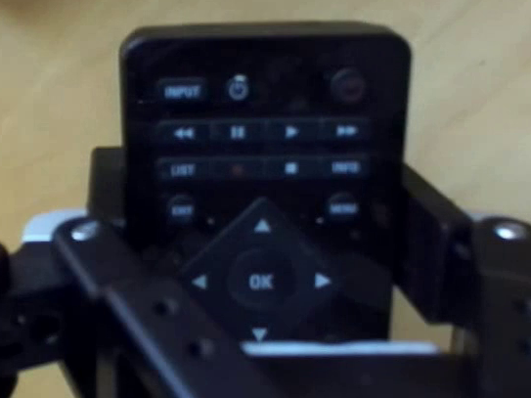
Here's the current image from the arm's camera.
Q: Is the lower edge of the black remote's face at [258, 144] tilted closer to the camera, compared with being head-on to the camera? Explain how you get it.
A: Normal (right, down, forward): [0.08, 0.27, -0.96]
Result: nope
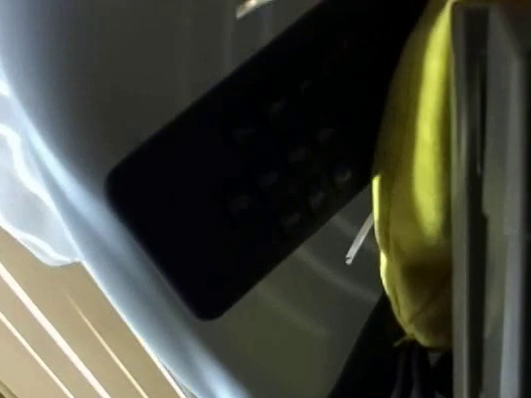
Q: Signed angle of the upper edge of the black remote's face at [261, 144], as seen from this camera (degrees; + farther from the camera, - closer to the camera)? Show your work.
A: Normal (right, down, forward): [0.46, 0.18, -0.87]
Result: -8
